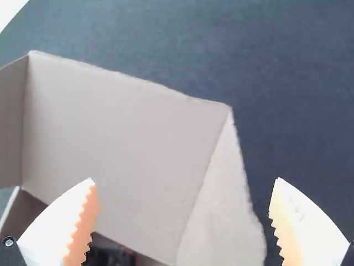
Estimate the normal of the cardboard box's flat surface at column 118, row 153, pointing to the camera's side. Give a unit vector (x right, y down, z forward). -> (-0.25, 0.18, -0.95)
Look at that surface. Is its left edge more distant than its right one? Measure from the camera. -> yes
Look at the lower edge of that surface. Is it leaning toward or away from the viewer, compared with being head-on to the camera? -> away
